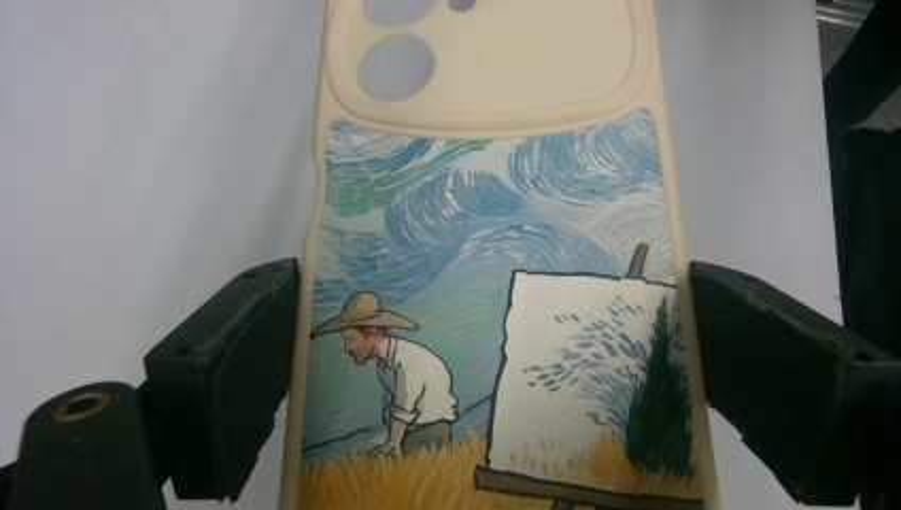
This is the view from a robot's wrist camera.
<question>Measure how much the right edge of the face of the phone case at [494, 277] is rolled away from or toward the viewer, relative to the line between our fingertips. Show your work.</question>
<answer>Normal (right, down, forward): (-0.02, -0.32, -0.95)
Line between the fingertips: (1.00, 0.00, 0.00)
Result: Toward by 1°.</answer>
